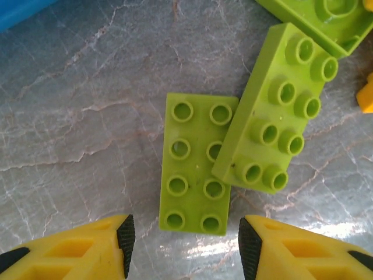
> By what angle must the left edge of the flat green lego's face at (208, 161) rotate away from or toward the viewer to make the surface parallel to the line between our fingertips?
turn it toward the viewer by 3 deg
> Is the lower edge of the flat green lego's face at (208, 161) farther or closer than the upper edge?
farther
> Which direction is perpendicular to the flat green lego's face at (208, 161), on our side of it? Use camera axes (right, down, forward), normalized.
(-0.06, 0.11, -0.99)
